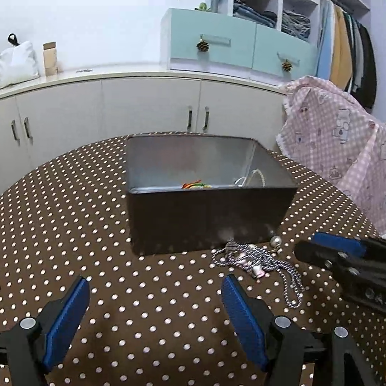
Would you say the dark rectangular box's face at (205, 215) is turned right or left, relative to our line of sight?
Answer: Right.
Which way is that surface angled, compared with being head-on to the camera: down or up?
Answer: Down.
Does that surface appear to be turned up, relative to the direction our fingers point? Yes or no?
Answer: No.
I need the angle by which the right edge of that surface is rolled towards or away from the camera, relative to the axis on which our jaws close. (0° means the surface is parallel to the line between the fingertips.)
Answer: Away by 7 degrees.
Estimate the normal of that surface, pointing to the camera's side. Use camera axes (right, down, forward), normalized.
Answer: x=0.25, y=0.60, z=-0.76
